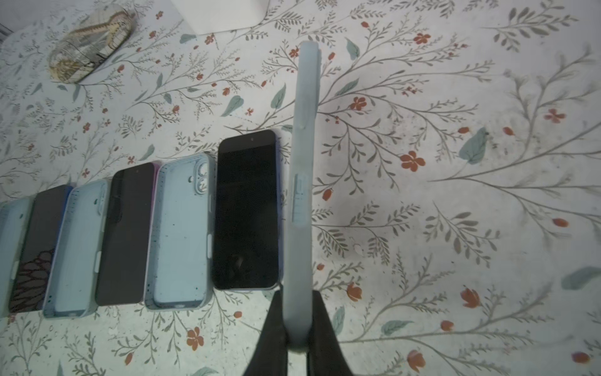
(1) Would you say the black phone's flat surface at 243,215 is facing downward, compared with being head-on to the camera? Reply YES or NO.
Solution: NO
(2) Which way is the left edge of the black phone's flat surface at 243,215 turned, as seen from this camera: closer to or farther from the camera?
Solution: farther
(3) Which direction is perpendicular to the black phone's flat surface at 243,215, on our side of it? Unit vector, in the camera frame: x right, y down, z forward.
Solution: x=-0.26, y=-0.23, z=-0.94
